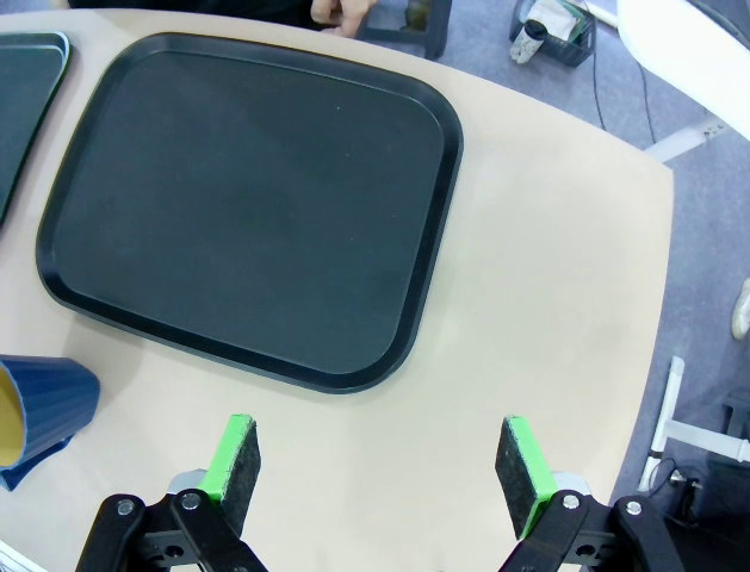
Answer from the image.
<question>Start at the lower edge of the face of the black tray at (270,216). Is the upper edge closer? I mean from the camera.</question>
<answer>Nope</answer>
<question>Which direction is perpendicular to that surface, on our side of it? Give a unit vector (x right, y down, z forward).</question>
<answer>x=0.08, y=-0.08, z=-0.99</answer>
